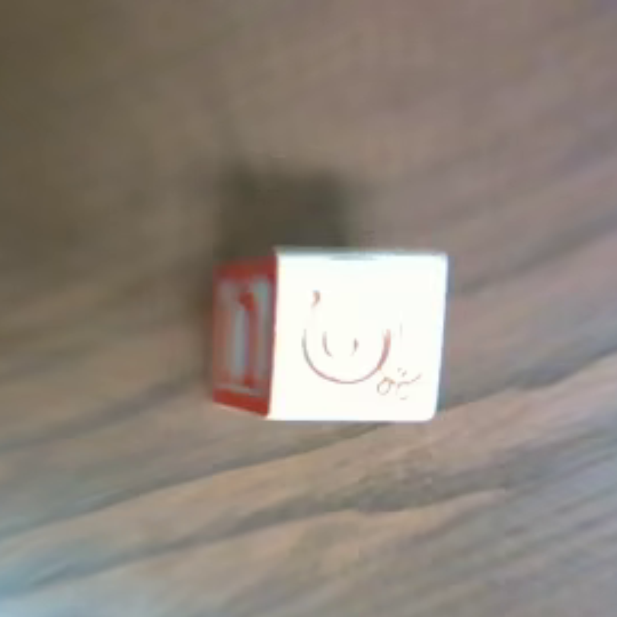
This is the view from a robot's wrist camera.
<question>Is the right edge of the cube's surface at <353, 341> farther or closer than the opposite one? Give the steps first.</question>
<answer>Normal (right, down, forward): [0.44, -0.02, -0.90]
Result: Farther</answer>
